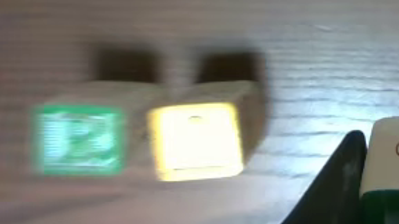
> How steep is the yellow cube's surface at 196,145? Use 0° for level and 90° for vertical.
1 deg
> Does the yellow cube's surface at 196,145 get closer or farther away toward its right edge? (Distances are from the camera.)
closer
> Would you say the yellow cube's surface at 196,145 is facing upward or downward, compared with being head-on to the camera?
down
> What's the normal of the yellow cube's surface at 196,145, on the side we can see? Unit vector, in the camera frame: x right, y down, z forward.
x=-0.40, y=0.31, z=-0.86
